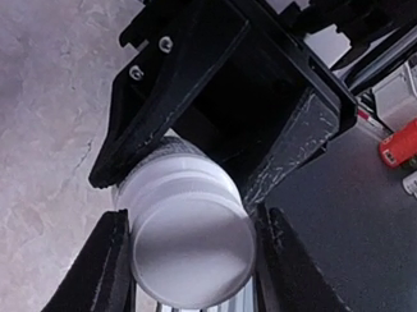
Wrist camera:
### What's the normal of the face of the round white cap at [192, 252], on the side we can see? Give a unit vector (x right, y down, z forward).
(0.07, 0.12, -0.99)

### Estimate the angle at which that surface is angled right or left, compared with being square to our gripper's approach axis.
right by 3 degrees

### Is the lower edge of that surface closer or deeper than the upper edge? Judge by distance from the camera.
deeper

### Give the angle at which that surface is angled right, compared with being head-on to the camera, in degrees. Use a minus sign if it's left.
2

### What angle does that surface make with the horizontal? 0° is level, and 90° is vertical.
50 degrees

